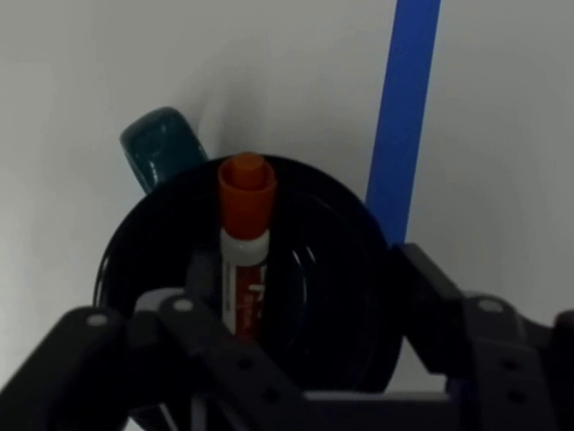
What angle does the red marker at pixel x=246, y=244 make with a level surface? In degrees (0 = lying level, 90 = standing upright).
45°
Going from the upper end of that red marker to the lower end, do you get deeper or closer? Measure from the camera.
deeper
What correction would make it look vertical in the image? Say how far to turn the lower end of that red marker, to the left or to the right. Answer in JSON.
{"turn": "right", "degrees": 2}
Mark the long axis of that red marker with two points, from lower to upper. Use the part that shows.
x=242, y=338 and x=249, y=152
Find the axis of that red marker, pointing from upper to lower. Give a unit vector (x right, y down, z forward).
[-0.08, 0.75, 0.66]
